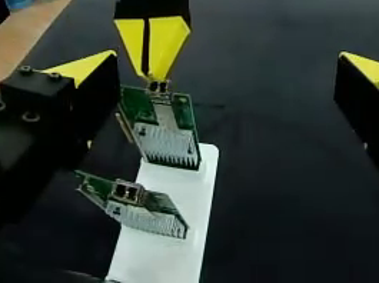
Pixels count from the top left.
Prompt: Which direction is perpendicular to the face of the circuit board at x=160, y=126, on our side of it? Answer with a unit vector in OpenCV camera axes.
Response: x=-0.16, y=0.87, z=-0.46

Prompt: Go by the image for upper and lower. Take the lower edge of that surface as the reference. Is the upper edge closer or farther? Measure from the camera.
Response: closer

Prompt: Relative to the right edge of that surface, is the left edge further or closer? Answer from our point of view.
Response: further

